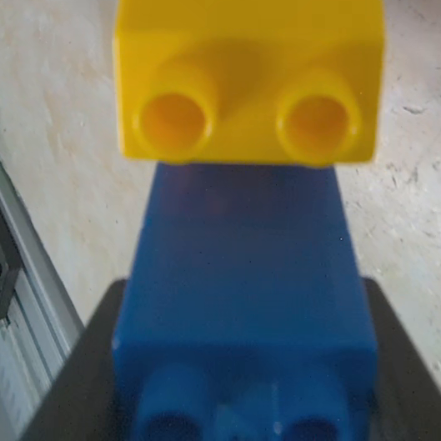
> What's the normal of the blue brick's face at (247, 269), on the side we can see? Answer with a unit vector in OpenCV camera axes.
x=0.01, y=-0.75, z=-0.66
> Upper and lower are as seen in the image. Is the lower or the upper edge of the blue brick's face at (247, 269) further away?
Upper
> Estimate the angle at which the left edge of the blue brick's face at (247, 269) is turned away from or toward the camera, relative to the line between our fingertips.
Toward by 1°
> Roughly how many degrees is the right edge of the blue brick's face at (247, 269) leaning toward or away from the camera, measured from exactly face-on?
Away by 2°
